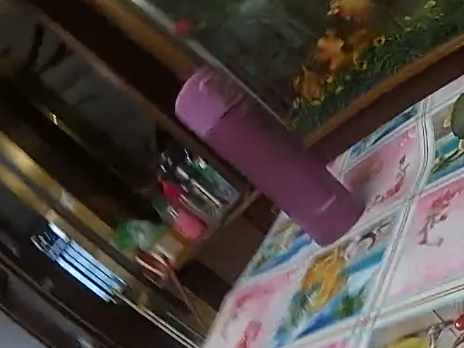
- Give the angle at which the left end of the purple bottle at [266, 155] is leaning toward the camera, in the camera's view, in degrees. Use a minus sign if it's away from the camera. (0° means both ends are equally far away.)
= 6
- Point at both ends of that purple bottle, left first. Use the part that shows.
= [187, 79] and [344, 234]
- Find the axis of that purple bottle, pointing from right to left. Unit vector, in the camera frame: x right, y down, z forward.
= x=-0.72, y=-0.69, z=-0.07
